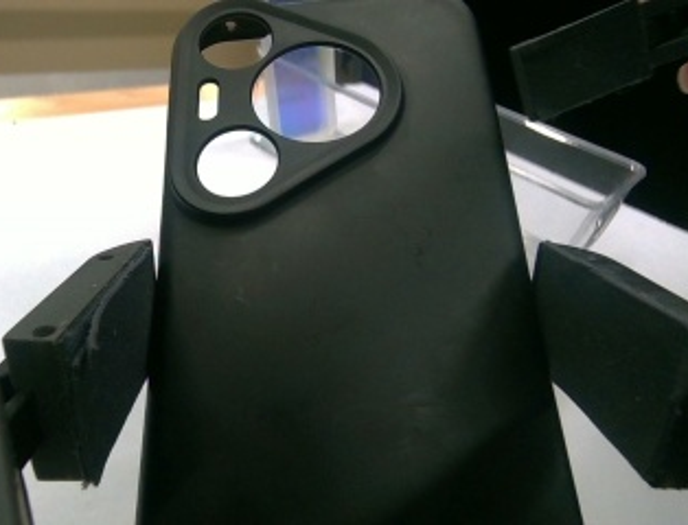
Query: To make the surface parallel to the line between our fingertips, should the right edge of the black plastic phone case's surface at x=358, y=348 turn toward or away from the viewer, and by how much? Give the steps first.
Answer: Normal (right, down, forward): x=0.05, y=-0.26, z=-0.96
Line between the fingertips: x=0.99, y=0.01, z=0.10
Result: turn it away from the viewer by 3 degrees
